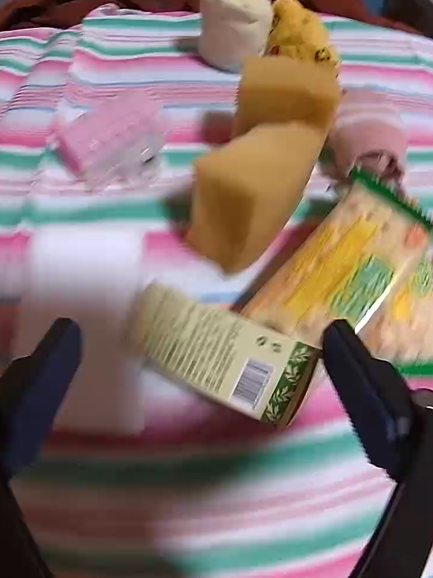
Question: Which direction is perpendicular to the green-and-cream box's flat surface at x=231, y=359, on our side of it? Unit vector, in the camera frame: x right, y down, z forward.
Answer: (-0.28, -0.26, -0.92)

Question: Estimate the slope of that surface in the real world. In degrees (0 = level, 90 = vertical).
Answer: 23°.

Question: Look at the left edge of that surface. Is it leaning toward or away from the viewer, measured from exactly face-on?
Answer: Away.

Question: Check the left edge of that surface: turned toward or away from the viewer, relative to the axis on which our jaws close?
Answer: Away.

